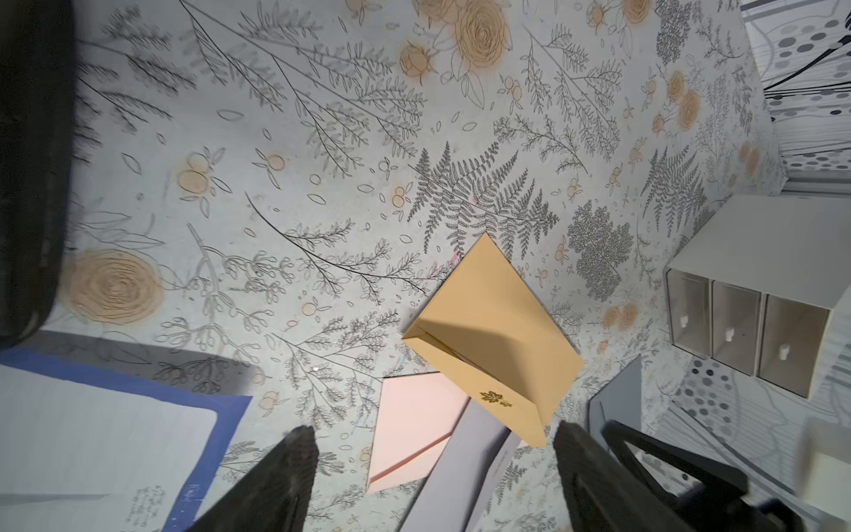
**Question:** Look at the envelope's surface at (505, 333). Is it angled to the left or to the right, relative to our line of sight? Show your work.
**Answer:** Normal (right, down, forward): x=0.44, y=0.17, z=-0.88
Result: right

